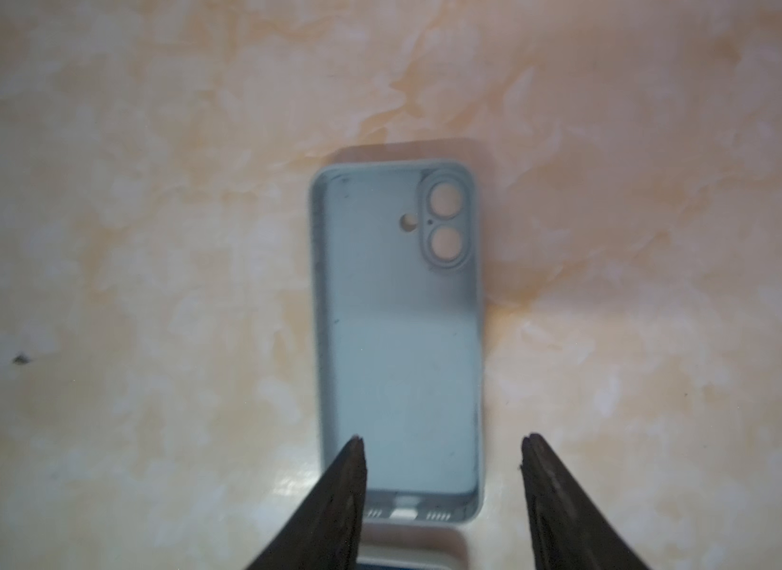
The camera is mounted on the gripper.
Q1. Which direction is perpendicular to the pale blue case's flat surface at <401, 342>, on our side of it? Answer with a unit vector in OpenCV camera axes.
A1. (-0.24, 0.10, -0.97)

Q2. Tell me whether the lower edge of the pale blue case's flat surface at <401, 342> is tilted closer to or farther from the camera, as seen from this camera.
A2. farther

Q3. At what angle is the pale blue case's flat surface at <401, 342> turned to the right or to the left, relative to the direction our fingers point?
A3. 4° left

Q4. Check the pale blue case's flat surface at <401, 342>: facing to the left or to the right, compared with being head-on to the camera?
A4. left

